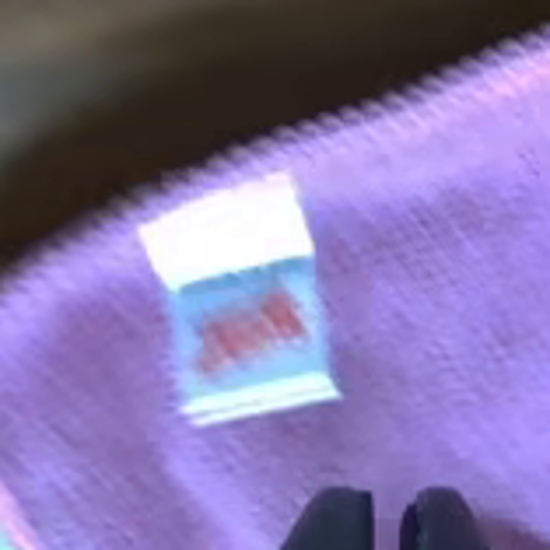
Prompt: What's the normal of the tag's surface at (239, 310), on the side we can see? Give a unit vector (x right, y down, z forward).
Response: x=0.18, y=0.31, z=-0.93

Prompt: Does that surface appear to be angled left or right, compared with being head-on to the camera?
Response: Right.

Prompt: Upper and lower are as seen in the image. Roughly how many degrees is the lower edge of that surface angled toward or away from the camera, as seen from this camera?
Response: 20 deg away from the camera.

